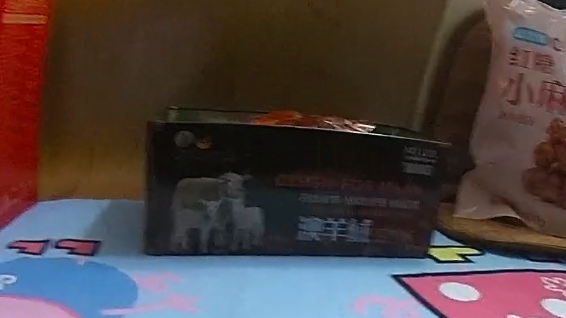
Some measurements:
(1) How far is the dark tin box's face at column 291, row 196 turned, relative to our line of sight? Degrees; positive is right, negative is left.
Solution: 9
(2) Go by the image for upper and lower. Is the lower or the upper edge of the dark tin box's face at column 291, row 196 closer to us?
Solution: the upper edge
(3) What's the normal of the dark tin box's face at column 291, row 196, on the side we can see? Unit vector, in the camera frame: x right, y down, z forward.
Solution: x=0.13, y=0.16, z=-0.98
